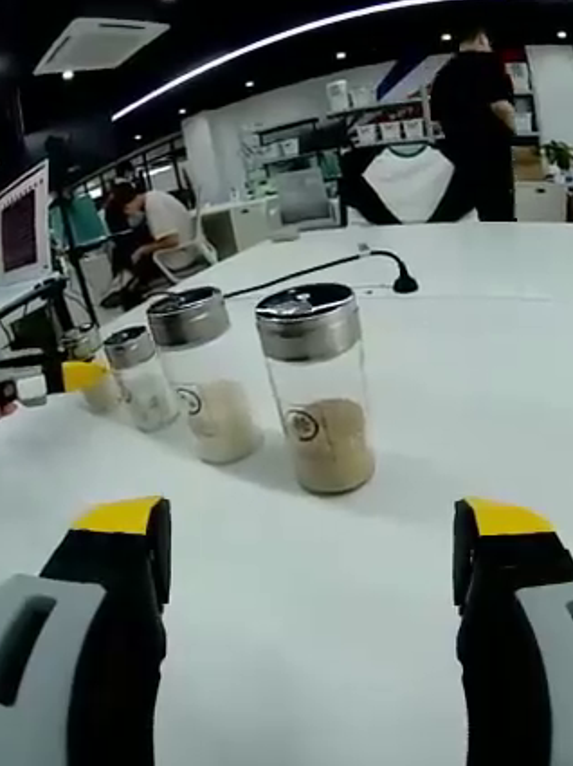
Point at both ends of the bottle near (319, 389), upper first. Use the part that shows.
(302, 285) and (337, 493)
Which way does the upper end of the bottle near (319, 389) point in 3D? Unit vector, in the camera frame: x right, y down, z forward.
[-0.18, -0.85, -0.49]
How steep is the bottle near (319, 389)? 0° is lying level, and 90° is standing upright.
89°
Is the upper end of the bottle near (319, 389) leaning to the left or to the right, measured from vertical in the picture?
To the left
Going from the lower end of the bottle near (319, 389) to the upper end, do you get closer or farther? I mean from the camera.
Closer
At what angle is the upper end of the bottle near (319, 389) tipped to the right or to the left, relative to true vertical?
To the right by 1°
